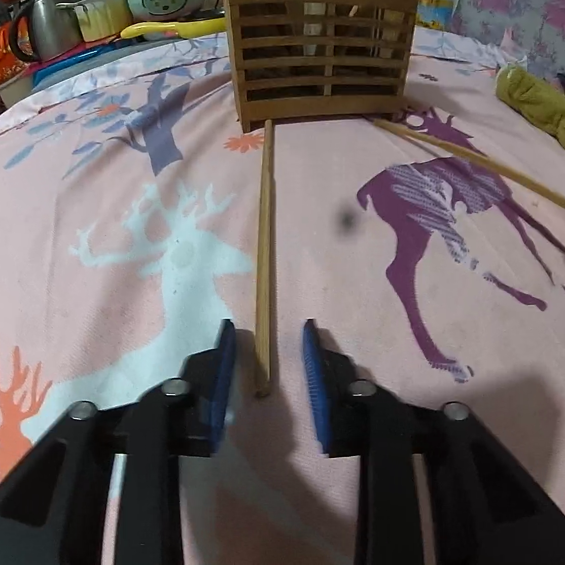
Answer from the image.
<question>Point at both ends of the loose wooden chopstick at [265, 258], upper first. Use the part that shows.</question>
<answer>[268, 119] and [262, 396]</answer>
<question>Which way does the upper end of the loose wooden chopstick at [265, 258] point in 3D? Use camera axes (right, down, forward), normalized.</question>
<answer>(-0.01, -0.85, 0.53)</answer>
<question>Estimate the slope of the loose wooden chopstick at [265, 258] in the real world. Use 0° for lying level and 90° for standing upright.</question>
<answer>0 deg</answer>
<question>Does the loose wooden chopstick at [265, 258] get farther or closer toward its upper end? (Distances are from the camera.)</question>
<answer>Farther</answer>
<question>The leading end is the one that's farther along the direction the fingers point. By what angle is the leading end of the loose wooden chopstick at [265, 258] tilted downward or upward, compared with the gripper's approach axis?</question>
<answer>37 deg up</answer>
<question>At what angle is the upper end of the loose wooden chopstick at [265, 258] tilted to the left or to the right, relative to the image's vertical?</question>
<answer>1 deg right</answer>
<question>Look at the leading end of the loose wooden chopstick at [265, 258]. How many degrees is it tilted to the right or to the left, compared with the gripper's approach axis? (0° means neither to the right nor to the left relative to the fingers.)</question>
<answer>1 deg right</answer>
